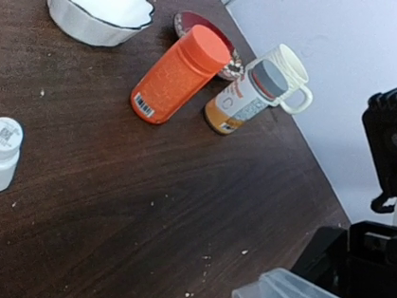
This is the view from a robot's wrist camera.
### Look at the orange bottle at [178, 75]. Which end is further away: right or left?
the left end

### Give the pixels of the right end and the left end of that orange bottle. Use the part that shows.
[219, 37] and [139, 116]

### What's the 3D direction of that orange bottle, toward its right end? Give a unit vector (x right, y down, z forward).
[0.64, -0.53, -0.56]

